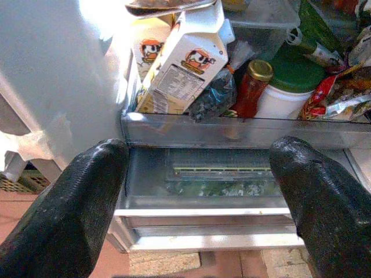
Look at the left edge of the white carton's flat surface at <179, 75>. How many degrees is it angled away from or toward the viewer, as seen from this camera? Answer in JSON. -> {"direction": "away", "degrees": 8}
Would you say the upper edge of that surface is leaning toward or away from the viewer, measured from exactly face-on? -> Toward
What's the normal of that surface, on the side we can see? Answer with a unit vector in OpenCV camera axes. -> x=-0.09, y=0.80, z=-0.59
